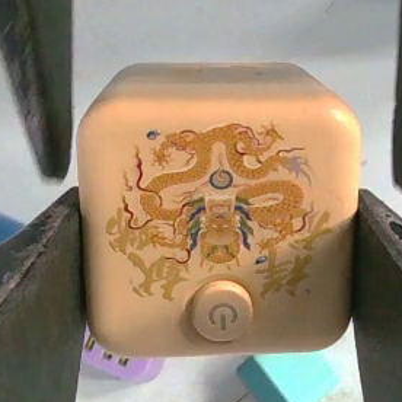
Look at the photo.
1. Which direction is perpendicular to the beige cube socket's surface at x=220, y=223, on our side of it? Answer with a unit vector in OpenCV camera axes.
[0.01, 0.32, -0.95]
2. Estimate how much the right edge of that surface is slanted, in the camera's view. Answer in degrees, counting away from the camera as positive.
3
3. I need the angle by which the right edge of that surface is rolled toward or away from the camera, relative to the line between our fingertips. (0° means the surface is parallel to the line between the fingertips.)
3° away.
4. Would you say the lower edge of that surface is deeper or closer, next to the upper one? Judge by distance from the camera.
Deeper.
